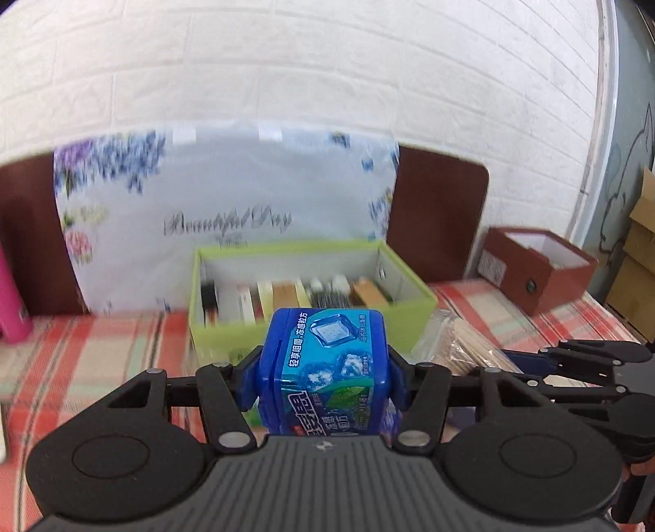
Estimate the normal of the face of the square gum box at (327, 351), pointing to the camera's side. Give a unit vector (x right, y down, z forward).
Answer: (-0.07, -0.87, -0.49)
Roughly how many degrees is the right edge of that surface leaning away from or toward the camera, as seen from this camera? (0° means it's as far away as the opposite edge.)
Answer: 6° toward.
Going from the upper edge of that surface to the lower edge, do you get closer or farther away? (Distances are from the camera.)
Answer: Closer.
